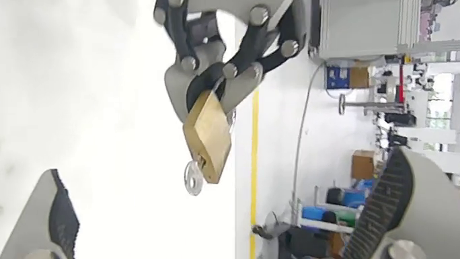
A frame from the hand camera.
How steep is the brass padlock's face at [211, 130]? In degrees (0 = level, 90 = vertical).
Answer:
11 deg.
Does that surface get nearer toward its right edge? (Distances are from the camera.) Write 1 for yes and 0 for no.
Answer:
0
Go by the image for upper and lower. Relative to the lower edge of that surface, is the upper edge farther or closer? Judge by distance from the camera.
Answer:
Farther.
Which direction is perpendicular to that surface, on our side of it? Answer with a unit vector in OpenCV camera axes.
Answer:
[0.88, -0.13, -0.46]
